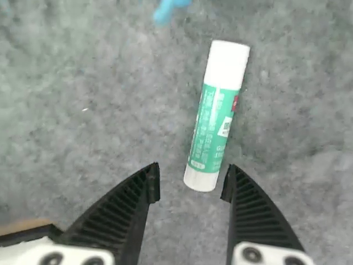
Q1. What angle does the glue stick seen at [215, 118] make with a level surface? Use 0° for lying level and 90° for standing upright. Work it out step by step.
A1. Ends: upper [233, 42]; lower [198, 191]
Axis, lower to upper (right, down, forward): (0.17, -0.93, -0.32)
Up: (0.03, 0.32, -0.95)
Result: 1°

